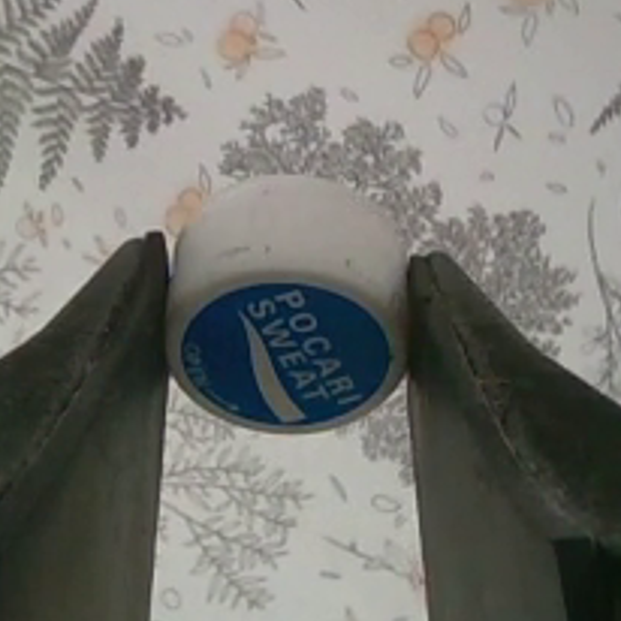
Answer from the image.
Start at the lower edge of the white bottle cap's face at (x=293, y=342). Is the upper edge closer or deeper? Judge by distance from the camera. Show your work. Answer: Normal (right, down, forward): (-0.05, 0.70, -0.71)
Result: closer
